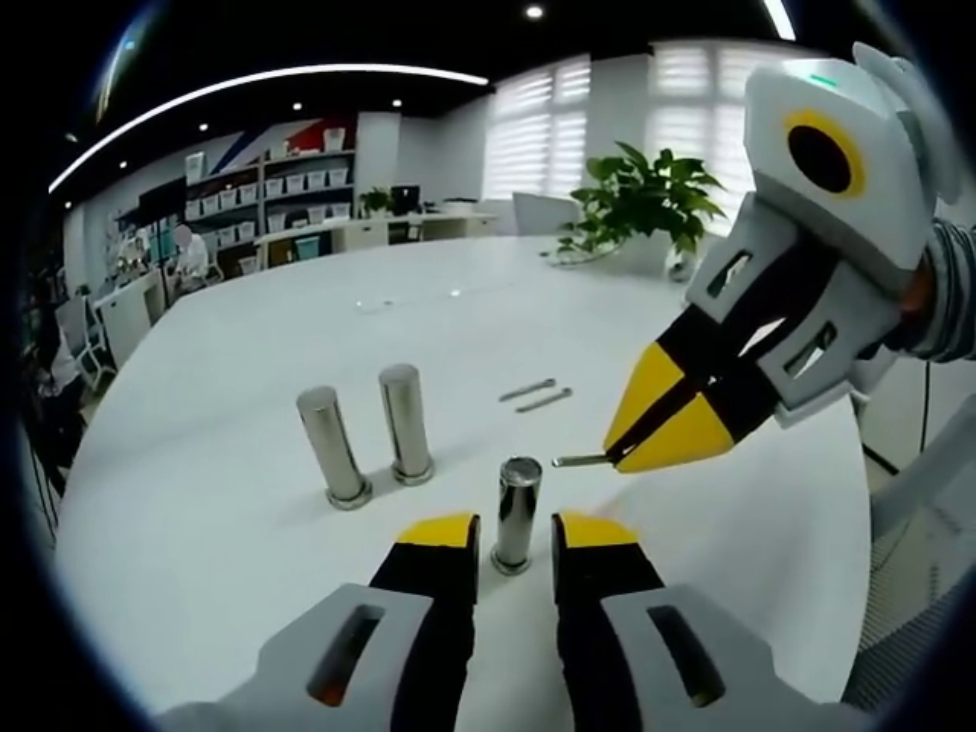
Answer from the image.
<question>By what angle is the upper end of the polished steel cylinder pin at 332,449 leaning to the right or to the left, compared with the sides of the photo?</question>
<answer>Left by 20 degrees</answer>
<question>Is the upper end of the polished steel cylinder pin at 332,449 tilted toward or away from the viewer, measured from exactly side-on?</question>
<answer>Toward</answer>
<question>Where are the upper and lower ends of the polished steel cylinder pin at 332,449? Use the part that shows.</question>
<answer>312,388 and 356,508</answer>
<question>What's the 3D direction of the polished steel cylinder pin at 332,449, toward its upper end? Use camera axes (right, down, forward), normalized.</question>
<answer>(0.02, -0.88, -0.48)</answer>
